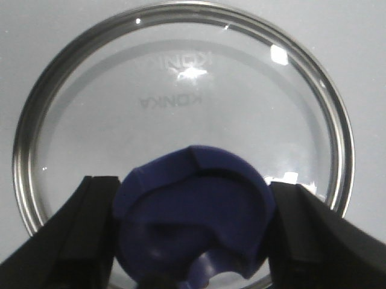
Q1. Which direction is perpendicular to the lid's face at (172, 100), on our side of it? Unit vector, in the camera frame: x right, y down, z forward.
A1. x=0.04, y=0.18, z=-0.98

